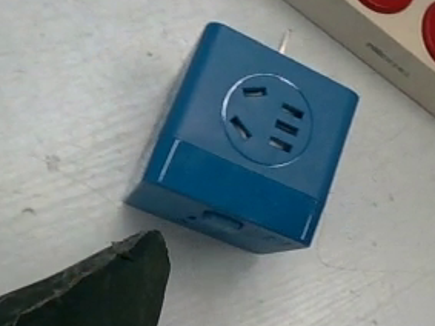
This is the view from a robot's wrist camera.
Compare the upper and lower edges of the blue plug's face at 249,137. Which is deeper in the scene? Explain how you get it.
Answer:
Normal (right, down, forward): x=0.25, y=-0.16, z=-0.95
Result: upper
